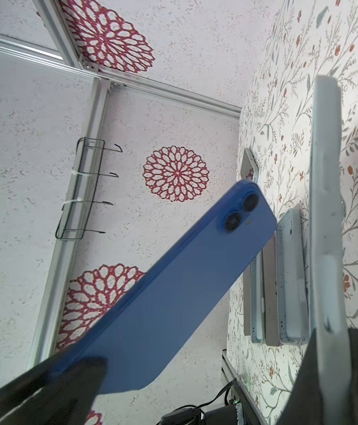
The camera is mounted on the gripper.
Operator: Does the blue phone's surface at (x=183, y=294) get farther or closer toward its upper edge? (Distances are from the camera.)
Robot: closer
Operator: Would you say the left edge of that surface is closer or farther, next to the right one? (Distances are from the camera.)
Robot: closer
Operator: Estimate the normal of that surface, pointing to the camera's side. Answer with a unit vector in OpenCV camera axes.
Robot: [0.49, 0.43, -0.76]
